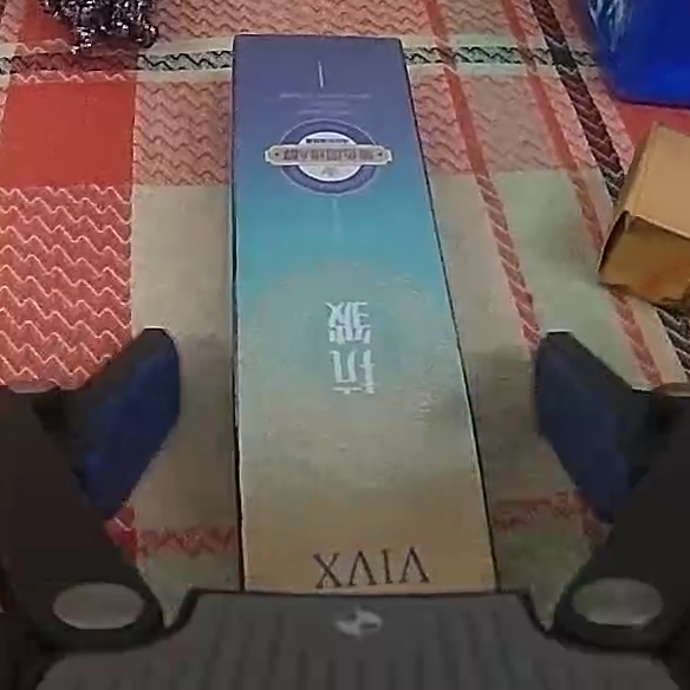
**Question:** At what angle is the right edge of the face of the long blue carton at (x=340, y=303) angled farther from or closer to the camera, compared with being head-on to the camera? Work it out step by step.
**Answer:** Normal (right, down, forward): x=0.09, y=-0.49, z=-0.87
Result: 6 degrees farther

